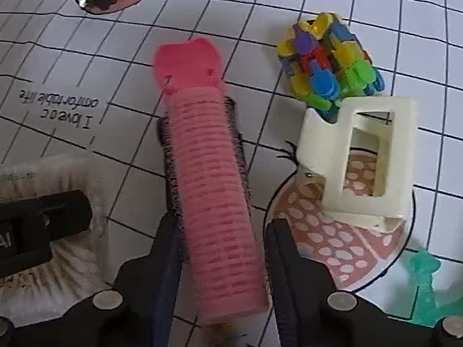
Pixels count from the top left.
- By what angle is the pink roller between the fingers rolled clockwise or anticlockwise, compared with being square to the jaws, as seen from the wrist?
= 14 deg anticlockwise
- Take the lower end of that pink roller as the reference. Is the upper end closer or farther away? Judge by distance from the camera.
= Farther away
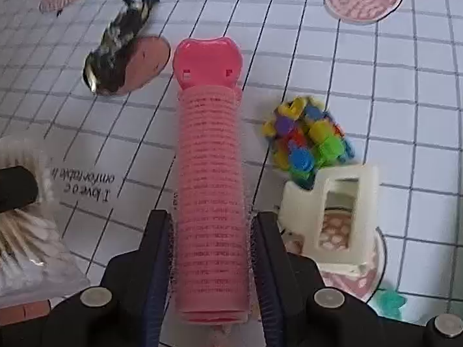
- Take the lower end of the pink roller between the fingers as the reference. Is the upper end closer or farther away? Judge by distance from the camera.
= Farther away
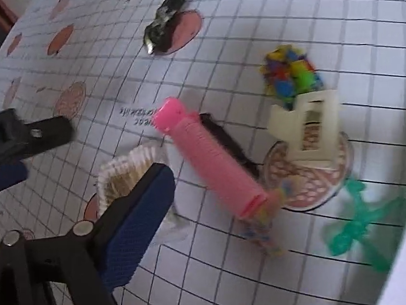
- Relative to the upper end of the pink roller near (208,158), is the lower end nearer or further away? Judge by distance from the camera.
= Nearer
